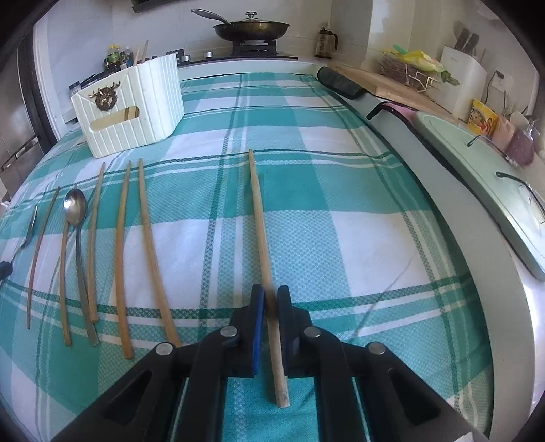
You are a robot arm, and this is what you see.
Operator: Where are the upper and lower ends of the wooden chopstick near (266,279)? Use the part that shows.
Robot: (251,149) and (284,407)
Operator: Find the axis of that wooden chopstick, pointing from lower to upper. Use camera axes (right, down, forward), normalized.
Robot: x=-0.13, y=-0.74, z=0.67
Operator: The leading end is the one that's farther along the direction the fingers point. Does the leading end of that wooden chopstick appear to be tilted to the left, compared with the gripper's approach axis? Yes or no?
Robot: Yes.
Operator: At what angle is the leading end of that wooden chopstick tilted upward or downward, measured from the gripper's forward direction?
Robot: 37 deg upward.
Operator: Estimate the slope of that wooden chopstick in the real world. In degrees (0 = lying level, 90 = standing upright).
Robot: 3 deg.
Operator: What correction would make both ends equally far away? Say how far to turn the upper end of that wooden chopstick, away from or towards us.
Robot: Turn it 40 deg towards us.
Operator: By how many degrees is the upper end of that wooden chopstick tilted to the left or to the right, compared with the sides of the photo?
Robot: 7 deg to the left.
